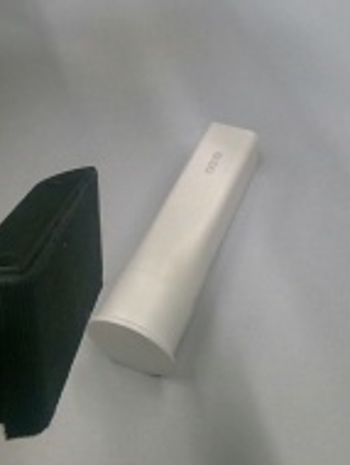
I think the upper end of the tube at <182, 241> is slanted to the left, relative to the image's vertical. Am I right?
No.
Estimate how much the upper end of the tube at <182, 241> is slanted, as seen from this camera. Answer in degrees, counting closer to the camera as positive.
-36
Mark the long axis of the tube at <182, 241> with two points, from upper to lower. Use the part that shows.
<240, 127> and <121, 363>
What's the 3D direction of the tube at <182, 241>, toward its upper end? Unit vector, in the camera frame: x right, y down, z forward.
x=0.39, y=-0.73, z=0.56
